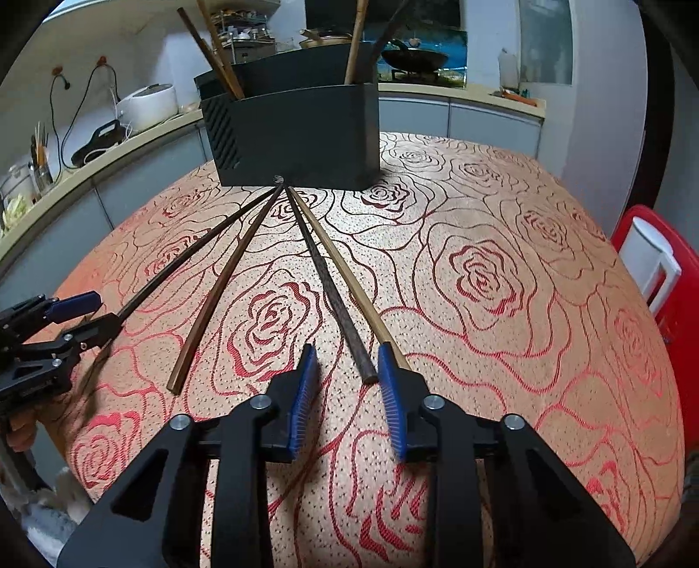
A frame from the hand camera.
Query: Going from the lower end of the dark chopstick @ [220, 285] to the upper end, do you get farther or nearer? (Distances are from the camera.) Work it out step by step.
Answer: Ends: upper [283, 183]; lower [171, 393]
Axis, lower to upper (right, down, forward): (0.08, -0.70, 0.71)
Result: farther
